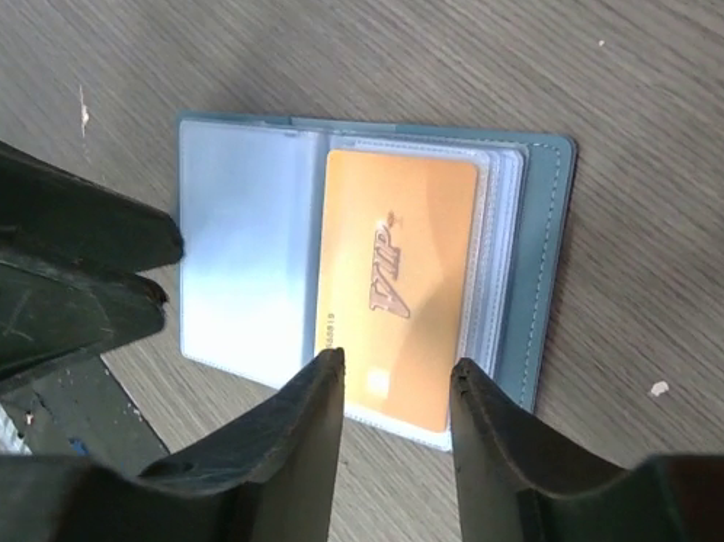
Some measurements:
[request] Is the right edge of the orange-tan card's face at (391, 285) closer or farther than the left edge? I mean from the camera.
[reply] closer
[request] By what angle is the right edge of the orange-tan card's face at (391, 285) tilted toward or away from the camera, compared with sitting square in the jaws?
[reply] toward by 30°
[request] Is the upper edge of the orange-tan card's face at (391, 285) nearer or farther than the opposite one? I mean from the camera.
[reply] nearer
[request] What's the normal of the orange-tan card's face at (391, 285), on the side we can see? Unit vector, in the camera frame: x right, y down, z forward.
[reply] [-0.57, 0.12, -0.82]
